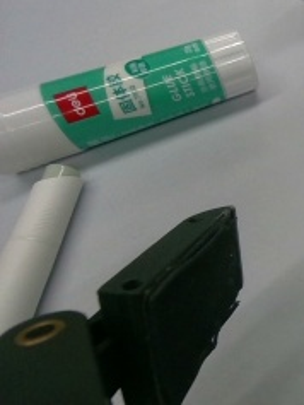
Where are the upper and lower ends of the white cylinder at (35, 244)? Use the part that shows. (62, 166) and (5, 332)
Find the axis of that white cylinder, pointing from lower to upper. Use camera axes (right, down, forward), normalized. [0.15, -0.90, 0.41]
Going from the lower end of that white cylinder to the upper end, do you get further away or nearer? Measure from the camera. further away
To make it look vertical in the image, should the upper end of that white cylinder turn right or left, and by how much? turn it left by 19°
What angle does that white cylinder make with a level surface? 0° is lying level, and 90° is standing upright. 2°
